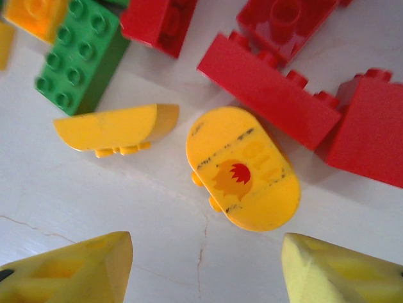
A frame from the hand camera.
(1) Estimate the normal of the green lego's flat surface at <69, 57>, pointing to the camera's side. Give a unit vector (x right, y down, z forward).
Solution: x=-0.22, y=0.17, z=-0.96
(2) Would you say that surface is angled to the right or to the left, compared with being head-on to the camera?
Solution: Left
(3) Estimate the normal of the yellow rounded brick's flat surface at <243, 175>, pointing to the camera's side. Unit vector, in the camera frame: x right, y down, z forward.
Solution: x=-0.25, y=0.15, z=-0.96
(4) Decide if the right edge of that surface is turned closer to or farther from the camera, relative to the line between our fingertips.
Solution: Closer
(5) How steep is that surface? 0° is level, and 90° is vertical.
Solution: 1°
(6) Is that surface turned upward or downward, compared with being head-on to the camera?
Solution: Down
